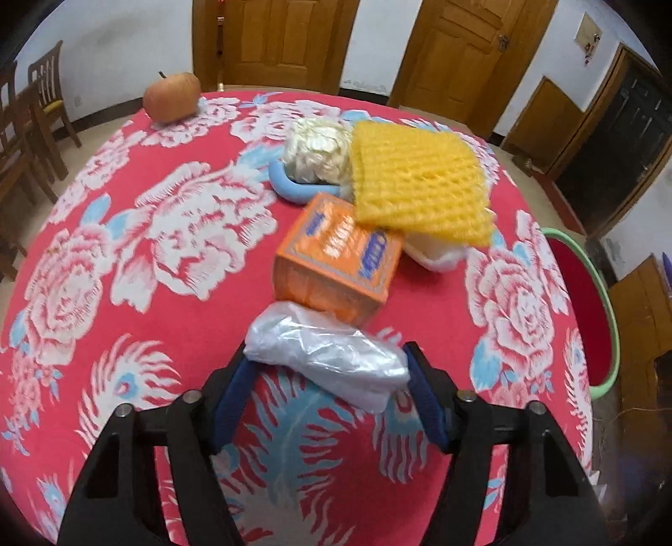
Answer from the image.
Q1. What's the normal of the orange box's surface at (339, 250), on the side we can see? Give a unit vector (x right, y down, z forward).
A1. x=0.18, y=-0.50, z=-0.85

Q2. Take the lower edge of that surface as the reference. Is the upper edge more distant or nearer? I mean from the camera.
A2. more distant

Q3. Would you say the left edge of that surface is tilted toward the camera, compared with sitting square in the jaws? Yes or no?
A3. yes

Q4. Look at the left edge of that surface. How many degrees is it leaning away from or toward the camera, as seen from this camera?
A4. 13 degrees toward

